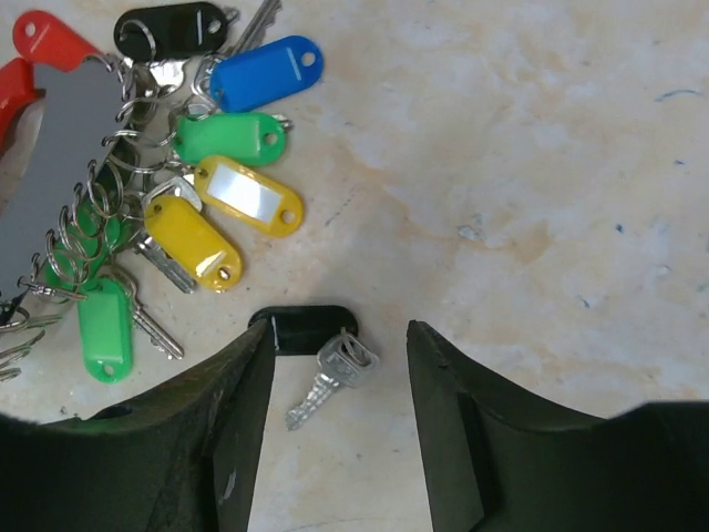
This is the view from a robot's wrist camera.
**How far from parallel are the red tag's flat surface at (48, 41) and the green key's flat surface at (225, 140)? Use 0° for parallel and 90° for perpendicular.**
6 degrees

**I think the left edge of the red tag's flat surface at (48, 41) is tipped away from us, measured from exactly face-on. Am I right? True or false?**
true

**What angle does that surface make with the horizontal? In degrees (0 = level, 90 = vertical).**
4 degrees

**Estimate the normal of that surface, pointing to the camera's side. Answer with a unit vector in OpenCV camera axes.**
x=-0.09, y=0.03, z=-1.00

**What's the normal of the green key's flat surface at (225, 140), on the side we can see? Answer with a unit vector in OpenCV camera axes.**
x=-0.02, y=0.10, z=-0.99

